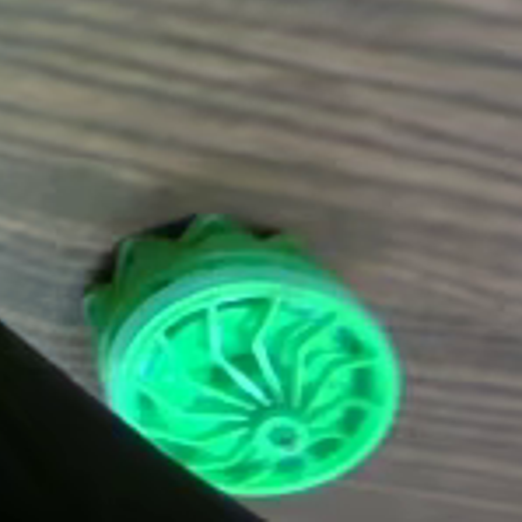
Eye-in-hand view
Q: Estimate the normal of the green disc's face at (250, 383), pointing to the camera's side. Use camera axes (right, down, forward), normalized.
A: x=0.34, y=0.50, z=-0.80
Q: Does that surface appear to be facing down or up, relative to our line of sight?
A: down
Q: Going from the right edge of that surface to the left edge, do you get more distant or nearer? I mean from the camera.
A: nearer
